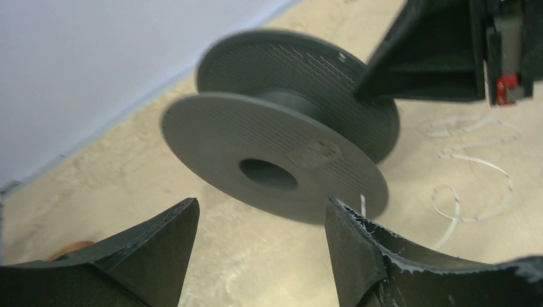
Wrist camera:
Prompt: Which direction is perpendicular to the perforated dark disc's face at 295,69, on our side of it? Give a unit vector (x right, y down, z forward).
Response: (-0.33, 0.68, -0.65)

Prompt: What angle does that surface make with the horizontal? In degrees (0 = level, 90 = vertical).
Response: 70°.

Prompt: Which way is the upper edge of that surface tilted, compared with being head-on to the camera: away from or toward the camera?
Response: Toward.

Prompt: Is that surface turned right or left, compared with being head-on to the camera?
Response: Left.

